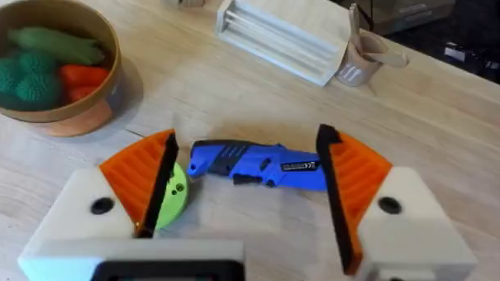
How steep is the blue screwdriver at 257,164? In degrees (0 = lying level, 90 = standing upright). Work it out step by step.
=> Ends: right 328,174; left 189,155
Axis, left to right (right, down, forward): x=0.99, y=0.14, z=0.00
Up: x=0.20, y=-0.36, z=-0.91
Result: 9 degrees
